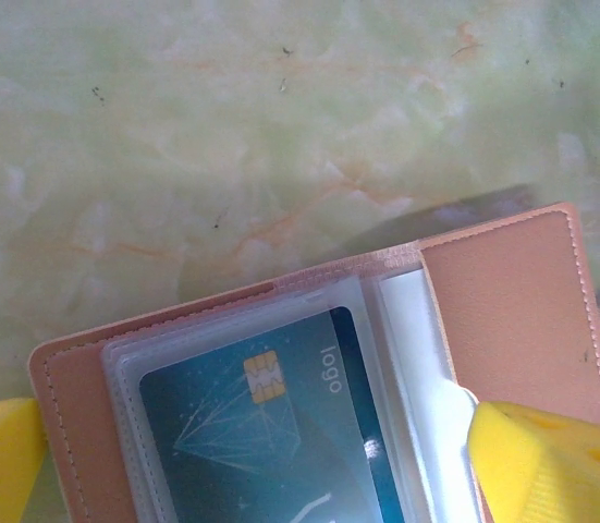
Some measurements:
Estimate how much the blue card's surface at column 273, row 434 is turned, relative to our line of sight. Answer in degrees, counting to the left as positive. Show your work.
Normal (right, down, forward): (0.40, -0.05, -0.92)
Result: -21
